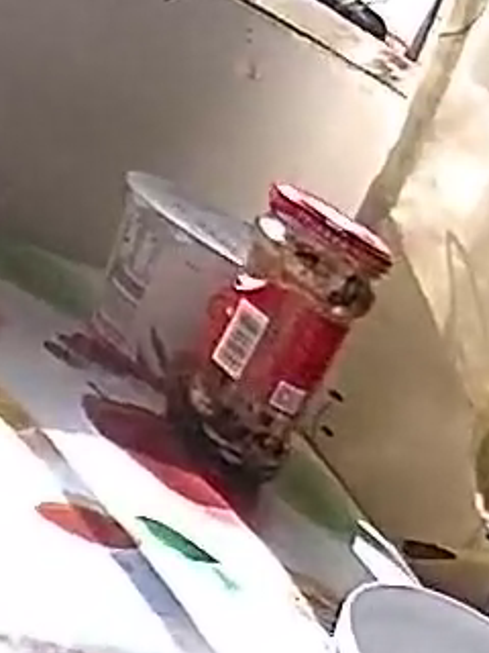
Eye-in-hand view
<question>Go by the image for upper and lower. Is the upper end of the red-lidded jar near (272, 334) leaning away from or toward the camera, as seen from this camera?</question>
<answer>Toward</answer>
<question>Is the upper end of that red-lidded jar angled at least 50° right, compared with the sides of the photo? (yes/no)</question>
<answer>No</answer>
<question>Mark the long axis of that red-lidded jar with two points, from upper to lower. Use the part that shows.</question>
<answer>(336, 208) and (204, 459)</answer>
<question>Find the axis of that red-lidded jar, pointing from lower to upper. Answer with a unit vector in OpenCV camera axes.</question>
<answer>x=0.50, y=-0.84, z=-0.23</answer>
